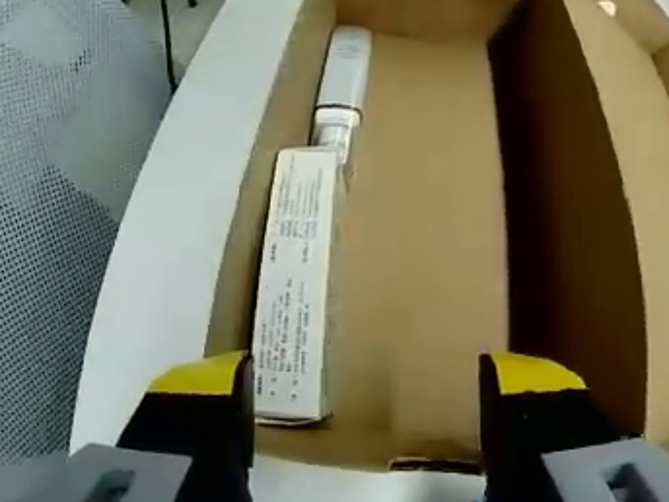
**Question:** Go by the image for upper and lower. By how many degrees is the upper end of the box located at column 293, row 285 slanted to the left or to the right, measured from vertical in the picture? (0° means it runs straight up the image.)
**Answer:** 4° right

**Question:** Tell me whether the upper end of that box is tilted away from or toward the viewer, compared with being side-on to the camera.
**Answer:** away

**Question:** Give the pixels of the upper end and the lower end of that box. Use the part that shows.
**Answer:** column 305, row 146 and column 287, row 423

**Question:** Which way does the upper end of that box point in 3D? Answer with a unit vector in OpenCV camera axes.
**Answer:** x=0.04, y=-0.94, z=0.35

